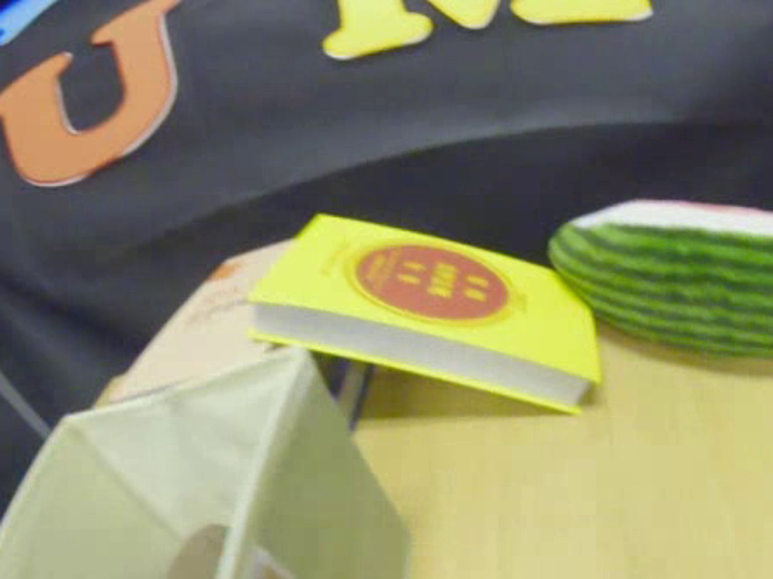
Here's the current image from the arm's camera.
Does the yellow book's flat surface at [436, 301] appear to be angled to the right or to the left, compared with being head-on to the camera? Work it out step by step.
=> Normal (right, down, forward): [0.21, -0.82, -0.53]
Result: To the right
